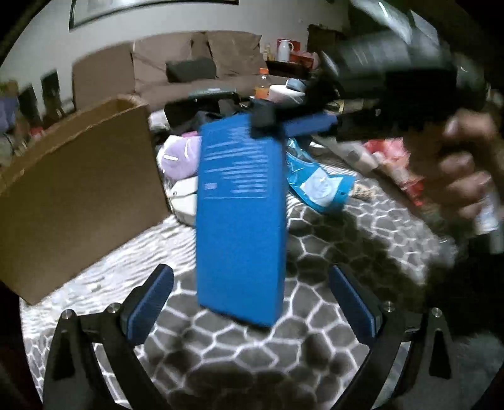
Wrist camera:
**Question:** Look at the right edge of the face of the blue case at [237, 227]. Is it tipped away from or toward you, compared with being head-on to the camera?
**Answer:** toward me

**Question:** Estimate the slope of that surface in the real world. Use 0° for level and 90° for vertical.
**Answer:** 50°

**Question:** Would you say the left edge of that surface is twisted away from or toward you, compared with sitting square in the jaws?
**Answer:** away from me

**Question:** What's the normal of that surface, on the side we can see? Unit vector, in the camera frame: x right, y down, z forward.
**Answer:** x=-0.43, y=-0.05, z=-0.90

